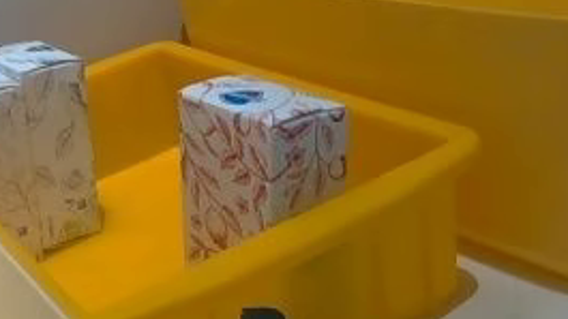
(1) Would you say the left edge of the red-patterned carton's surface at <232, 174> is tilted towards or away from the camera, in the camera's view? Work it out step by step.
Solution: Normal (right, down, forward): (-0.76, 0.27, -0.59)
Result: away from the camera
